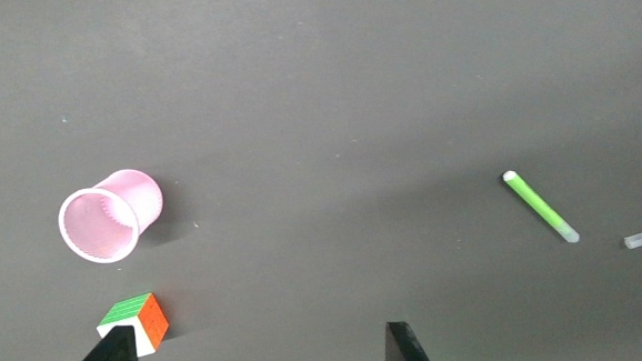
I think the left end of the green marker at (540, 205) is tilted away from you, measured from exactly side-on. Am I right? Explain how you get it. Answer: Ends: left (505, 172); right (577, 241)
Axis, right to left (right, down, forward): (-0.75, -0.64, -0.20)
Result: No
